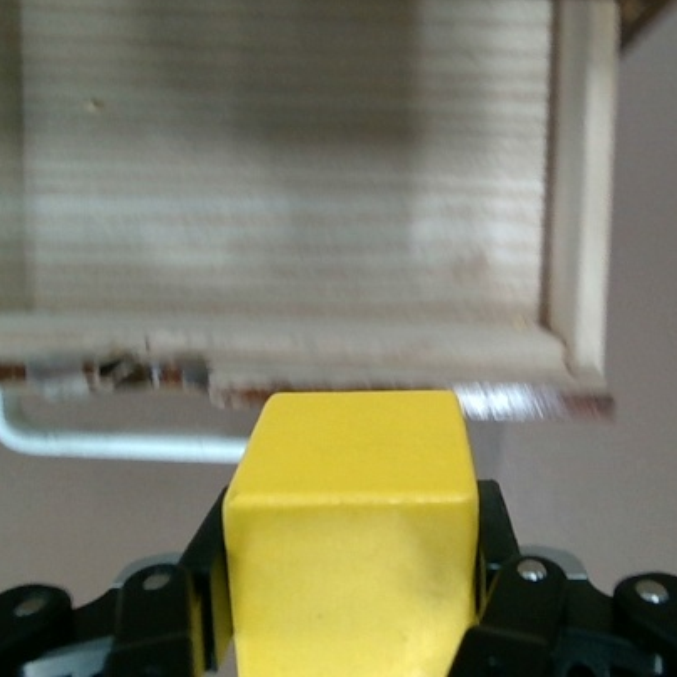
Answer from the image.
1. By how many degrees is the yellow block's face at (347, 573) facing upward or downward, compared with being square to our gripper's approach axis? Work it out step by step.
Normal (right, down, forward): (-0.07, 0.25, -0.96)
Fingers: (0.09, -0.21, 0.97)
Result: 3° down.
